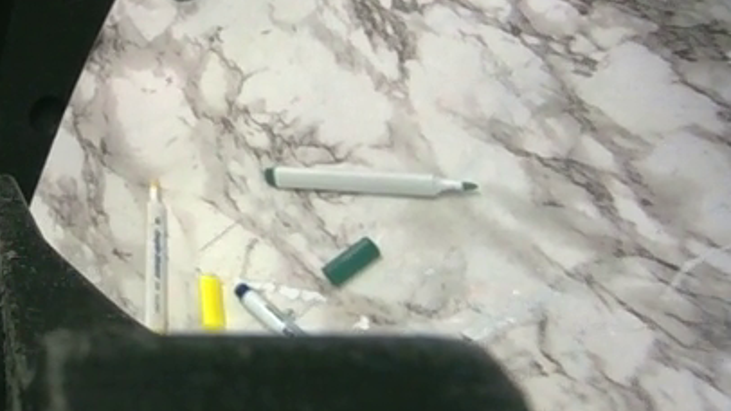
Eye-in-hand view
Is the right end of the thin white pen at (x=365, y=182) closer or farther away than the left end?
closer
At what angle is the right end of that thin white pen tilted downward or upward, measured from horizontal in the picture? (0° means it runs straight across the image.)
3° down
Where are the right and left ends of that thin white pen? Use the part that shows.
(x=476, y=188) and (x=265, y=176)
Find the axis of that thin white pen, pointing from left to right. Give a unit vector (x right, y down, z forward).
(0.98, 0.05, -0.17)
